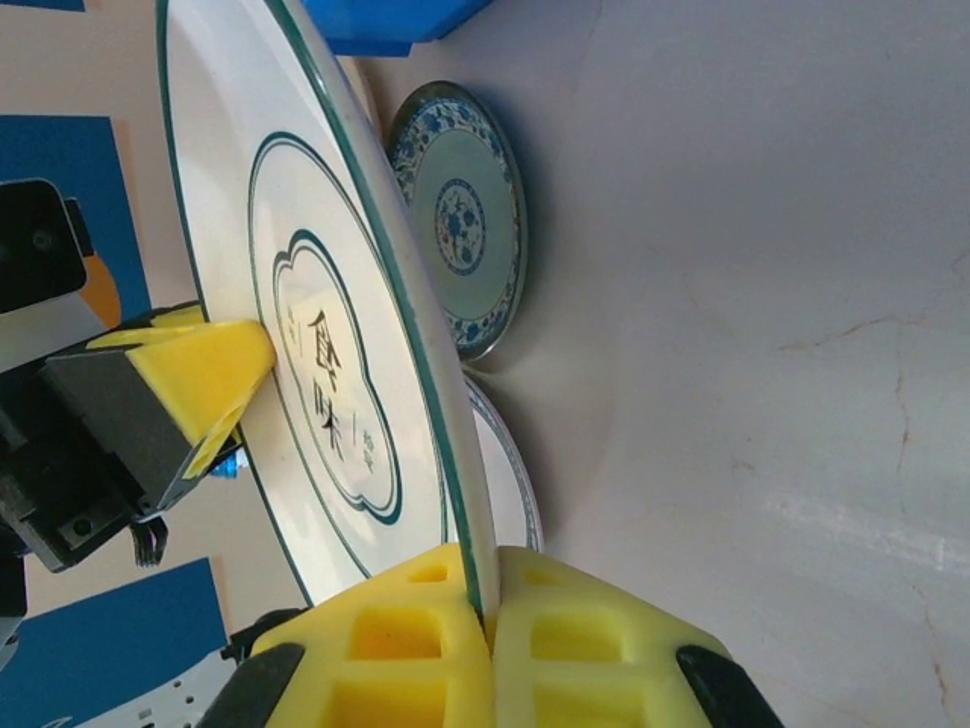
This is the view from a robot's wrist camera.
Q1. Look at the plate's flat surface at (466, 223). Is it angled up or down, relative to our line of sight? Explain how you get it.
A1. Normal (right, down, forward): (-0.82, 0.20, -0.53)
Result: Down

